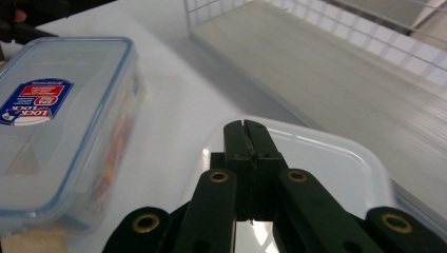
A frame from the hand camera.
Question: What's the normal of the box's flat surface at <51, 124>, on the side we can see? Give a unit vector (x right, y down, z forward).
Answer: [-0.01, -0.59, -0.81]

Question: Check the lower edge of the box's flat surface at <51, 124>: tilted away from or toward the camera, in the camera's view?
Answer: toward

